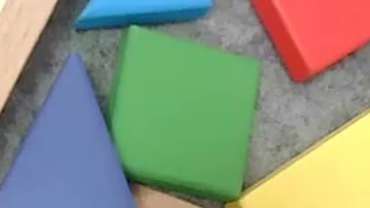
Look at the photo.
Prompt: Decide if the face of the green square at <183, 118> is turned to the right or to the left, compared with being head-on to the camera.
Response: Right.

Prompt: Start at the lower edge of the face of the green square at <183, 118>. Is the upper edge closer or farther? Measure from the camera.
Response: Farther.

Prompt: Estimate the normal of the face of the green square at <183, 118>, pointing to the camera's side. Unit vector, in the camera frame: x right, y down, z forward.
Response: [0.37, -0.29, -0.88]

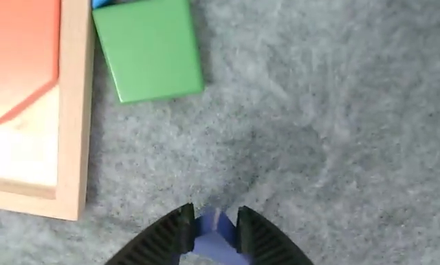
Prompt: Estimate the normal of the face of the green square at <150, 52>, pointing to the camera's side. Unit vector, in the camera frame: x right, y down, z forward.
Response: [0.03, 0.26, -0.96]

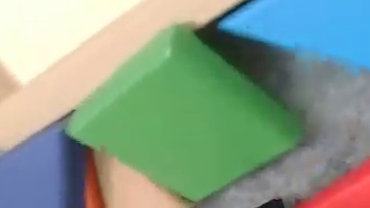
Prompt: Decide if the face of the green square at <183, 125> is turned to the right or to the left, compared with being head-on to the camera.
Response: Left.

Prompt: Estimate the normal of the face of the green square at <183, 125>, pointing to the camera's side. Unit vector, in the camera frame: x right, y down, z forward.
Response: [-0.15, 0.64, -0.75]

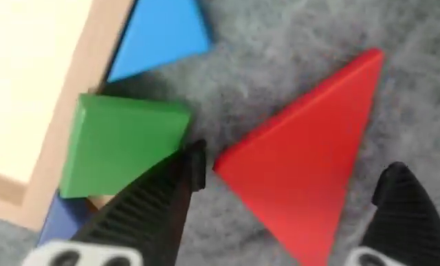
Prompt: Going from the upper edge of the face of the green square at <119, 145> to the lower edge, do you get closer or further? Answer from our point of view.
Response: Further.

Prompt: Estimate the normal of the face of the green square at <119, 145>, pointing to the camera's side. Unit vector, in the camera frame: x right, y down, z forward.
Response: [0.30, 0.57, -0.76]

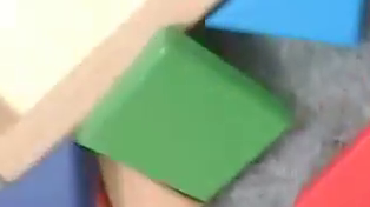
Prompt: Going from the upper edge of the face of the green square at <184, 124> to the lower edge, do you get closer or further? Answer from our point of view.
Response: Further.

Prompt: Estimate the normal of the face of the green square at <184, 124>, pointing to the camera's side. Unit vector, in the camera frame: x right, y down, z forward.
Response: [-0.07, 0.54, -0.84]

